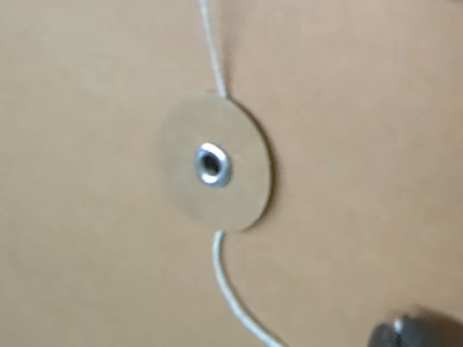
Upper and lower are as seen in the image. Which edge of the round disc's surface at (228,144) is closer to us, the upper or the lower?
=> the upper edge
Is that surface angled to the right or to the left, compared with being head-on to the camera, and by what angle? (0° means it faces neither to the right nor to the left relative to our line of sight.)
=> 39 degrees to the left
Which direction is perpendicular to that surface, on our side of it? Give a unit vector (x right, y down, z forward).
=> x=-0.58, y=0.41, z=-0.70
